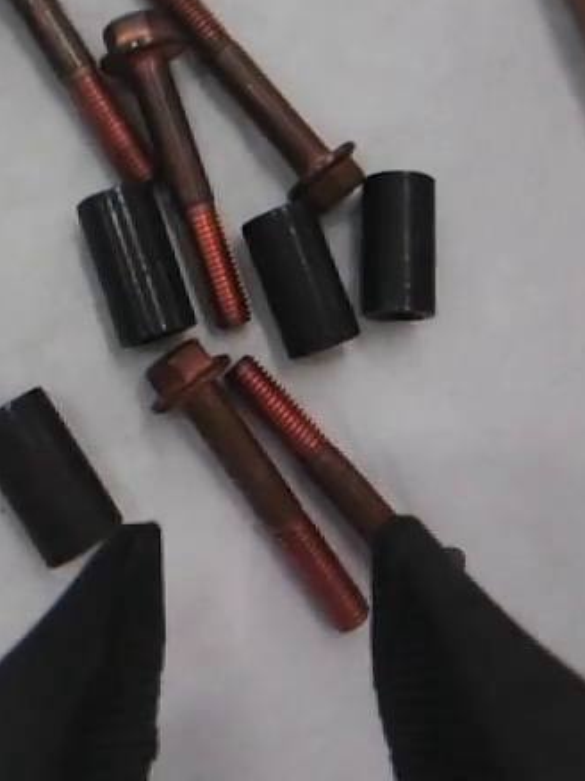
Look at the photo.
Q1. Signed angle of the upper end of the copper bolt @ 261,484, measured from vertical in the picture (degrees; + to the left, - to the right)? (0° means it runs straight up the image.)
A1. 35

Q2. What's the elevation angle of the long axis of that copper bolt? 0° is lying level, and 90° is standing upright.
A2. 5 deg

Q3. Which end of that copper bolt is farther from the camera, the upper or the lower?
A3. Lower

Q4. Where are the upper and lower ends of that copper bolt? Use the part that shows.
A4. 169,352 and 359,625

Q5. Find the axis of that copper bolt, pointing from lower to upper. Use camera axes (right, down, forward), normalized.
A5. (-0.55, -0.81, -0.19)

